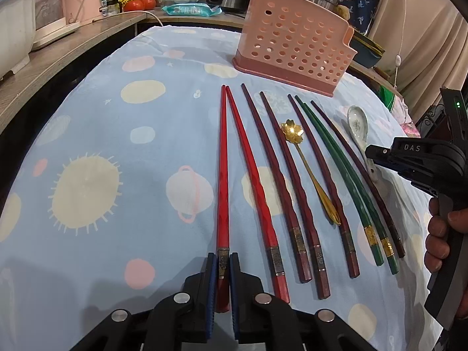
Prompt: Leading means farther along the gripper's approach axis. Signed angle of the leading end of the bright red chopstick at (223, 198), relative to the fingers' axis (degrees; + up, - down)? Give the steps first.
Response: Ends: upper (223, 85); lower (222, 312)
Axis, lower to upper (right, down, forward): x=-0.03, y=-0.80, z=0.60
Fingers: x=-0.07, y=-0.12, z=0.99
Result: 46

